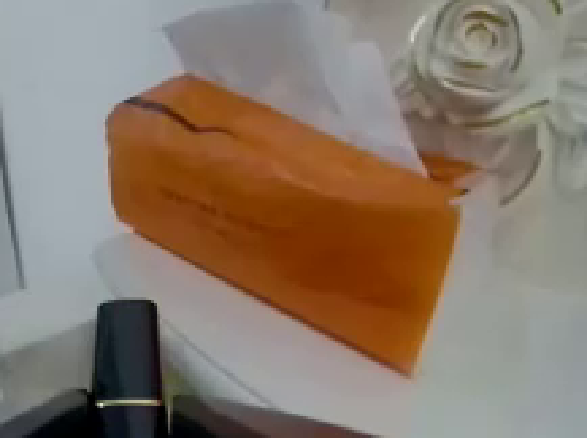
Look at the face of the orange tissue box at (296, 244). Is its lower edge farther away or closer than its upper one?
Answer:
farther away
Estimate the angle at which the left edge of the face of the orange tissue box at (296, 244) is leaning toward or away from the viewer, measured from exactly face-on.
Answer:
34 degrees away
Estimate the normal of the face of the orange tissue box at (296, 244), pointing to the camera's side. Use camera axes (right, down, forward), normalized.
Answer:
x=-0.52, y=0.34, z=-0.78
